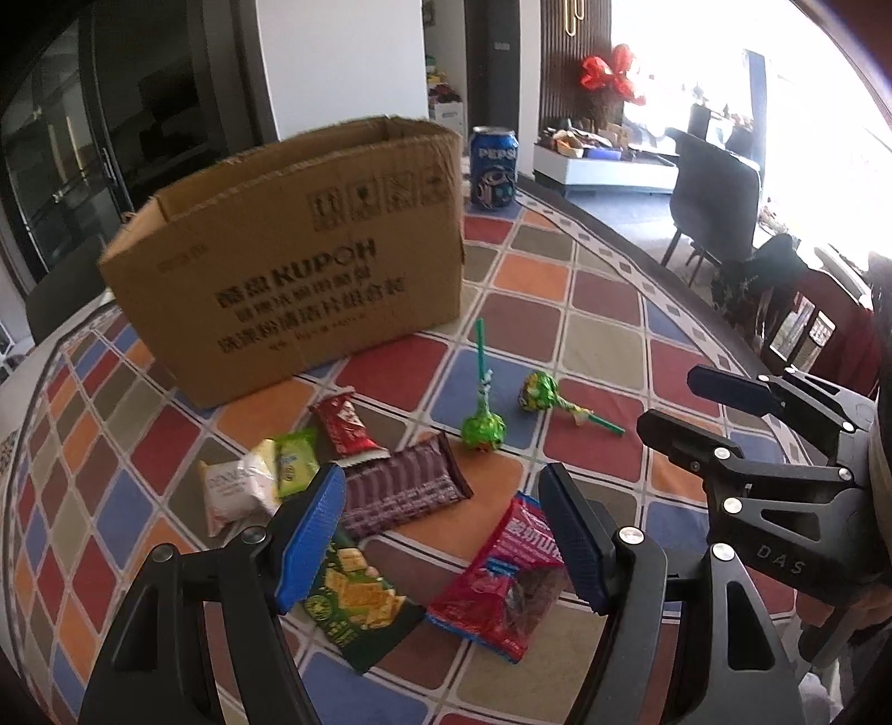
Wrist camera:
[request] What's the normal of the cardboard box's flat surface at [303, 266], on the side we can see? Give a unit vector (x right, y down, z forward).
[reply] (0.41, 0.70, -0.59)
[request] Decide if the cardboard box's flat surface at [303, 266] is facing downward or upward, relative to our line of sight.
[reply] Down
